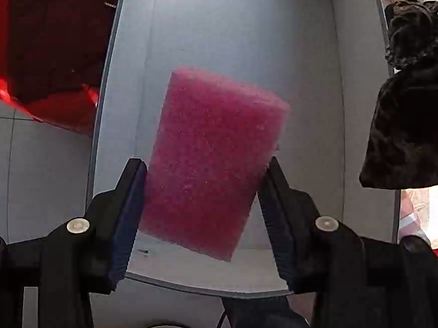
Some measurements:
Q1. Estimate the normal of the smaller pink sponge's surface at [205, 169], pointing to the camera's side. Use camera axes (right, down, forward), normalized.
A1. (-0.08, 0.30, -0.95)

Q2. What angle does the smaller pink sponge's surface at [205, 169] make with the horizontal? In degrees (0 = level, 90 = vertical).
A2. 20 degrees

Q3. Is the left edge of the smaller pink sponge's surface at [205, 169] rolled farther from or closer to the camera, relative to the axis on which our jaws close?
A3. Farther

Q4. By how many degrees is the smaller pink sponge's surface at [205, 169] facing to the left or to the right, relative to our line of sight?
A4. Left by 7 degrees

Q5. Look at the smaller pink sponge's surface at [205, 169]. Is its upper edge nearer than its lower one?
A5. Yes

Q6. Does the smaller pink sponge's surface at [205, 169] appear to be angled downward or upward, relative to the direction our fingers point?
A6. Up

